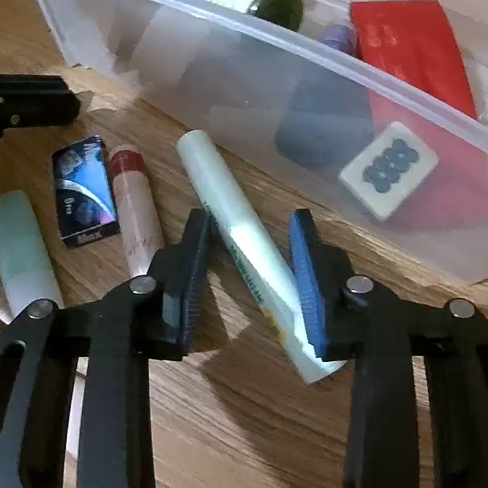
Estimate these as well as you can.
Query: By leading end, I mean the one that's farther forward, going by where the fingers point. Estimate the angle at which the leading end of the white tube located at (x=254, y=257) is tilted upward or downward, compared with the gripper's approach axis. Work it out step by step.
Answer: Ends: upper (x=189, y=132); lower (x=323, y=377)
Axis, lower to upper (right, down, forward): x=-0.43, y=-0.83, z=0.35
Fingers: x=0.00, y=-0.54, z=0.84
Result: 34° up
